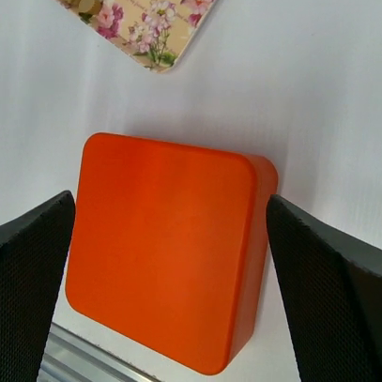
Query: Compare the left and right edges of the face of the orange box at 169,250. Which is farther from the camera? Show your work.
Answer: Normal (right, down, forward): [-0.46, 0.04, -0.89]
Result: left
